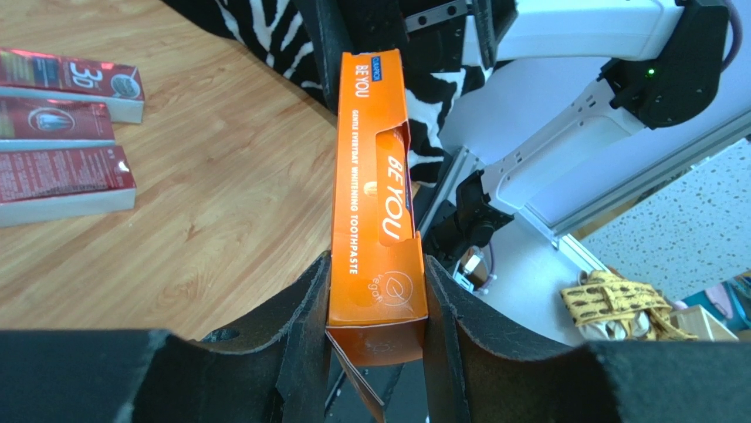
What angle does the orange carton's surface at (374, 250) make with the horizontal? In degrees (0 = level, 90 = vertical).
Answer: 34°
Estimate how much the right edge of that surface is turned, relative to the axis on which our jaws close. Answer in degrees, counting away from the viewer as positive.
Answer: -2
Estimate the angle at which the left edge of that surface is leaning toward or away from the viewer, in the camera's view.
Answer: Away from the viewer by 3°
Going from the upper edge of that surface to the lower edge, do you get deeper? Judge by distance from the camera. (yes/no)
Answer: No
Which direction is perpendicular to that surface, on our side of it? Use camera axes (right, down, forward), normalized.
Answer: [-0.05, -0.62, -0.78]
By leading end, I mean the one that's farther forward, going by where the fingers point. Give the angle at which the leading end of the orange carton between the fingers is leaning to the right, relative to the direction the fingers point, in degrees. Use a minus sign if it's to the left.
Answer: -1
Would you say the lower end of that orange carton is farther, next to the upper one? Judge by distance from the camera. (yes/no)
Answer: No
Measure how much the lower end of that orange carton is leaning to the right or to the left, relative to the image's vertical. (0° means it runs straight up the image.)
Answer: 0°
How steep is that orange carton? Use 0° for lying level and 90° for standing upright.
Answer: 0°
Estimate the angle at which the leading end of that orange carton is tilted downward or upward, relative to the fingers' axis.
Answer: Upward by 4°
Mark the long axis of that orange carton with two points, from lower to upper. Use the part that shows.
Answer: (375, 365) and (373, 50)
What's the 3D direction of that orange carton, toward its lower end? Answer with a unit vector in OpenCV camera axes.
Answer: [0.01, 0.80, -0.60]
